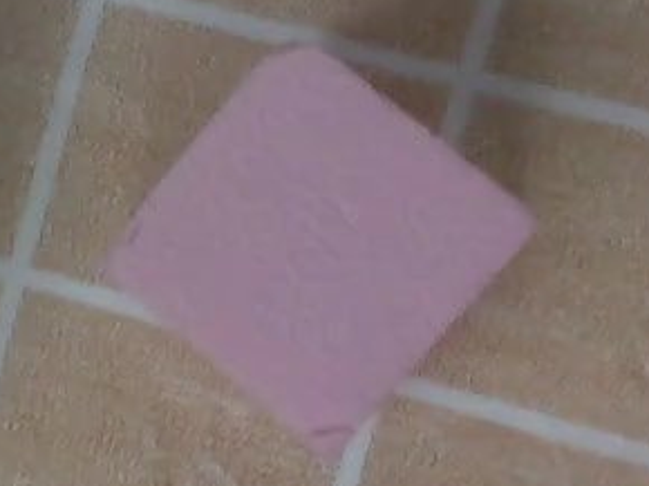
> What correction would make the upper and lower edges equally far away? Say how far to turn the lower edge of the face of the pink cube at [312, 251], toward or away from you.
Turn it 1 deg away from me
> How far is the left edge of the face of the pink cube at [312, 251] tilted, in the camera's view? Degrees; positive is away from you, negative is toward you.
2
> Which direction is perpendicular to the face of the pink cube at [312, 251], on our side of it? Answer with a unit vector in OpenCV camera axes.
(-0.03, -0.02, -1.00)
